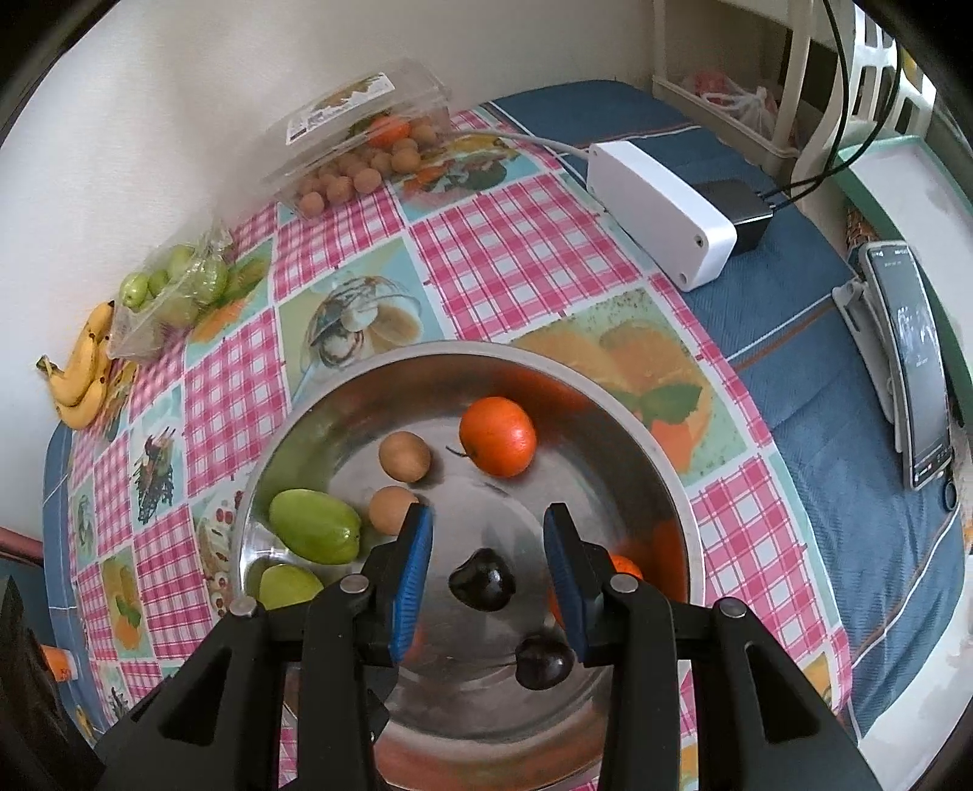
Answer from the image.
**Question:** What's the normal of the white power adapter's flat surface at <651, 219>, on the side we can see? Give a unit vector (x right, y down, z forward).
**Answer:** [-0.91, 0.41, -0.11]

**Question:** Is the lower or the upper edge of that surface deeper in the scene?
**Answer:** lower

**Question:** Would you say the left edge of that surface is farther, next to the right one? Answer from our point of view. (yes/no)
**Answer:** yes

